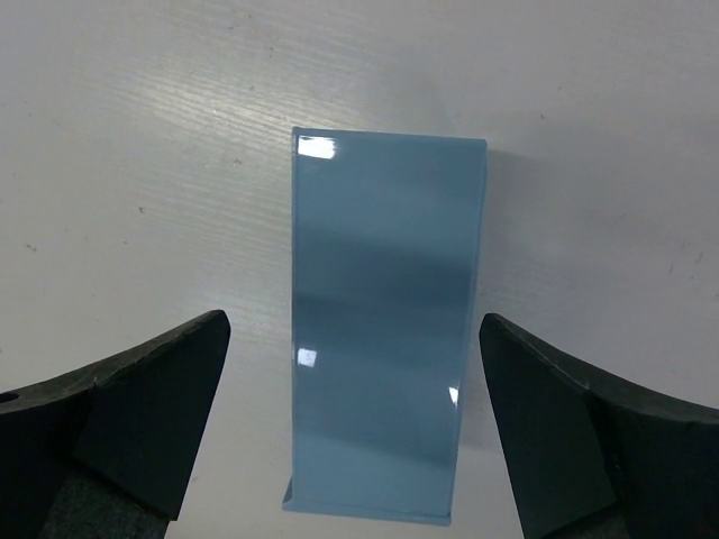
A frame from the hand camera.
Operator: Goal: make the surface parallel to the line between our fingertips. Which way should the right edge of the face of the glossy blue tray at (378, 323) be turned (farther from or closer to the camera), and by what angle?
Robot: Turn it 4° farther from the camera.
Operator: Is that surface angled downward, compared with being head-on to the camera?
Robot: Yes.
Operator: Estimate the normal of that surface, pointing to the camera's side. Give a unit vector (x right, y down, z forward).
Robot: x=-0.10, y=0.25, z=-0.96
